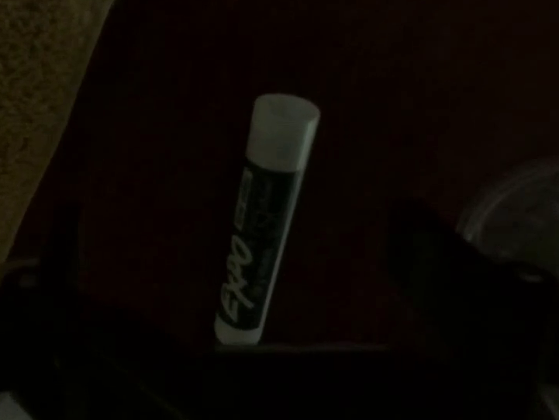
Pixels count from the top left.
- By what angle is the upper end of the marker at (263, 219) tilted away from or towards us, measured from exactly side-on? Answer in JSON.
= {"direction": "towards", "degrees": 33}
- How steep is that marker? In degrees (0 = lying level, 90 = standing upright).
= 3°
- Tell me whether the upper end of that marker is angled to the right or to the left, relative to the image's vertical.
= right
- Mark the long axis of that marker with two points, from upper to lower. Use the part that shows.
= (288, 94) and (237, 347)
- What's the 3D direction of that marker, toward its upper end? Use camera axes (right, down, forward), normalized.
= x=0.19, y=-0.84, z=-0.51
